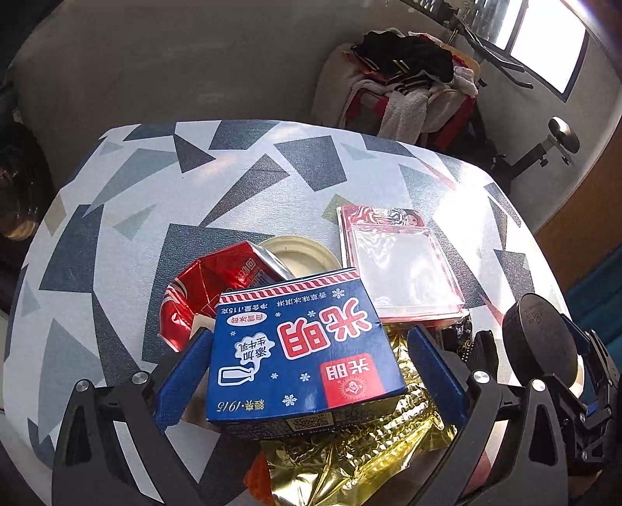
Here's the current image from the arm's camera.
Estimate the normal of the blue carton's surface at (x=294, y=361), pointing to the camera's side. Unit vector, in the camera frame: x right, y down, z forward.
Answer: [-0.08, -0.79, -0.60]
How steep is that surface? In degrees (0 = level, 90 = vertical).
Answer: 23°
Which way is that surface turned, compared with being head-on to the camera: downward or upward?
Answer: Upward
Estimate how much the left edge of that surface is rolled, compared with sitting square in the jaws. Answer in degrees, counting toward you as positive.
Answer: -6
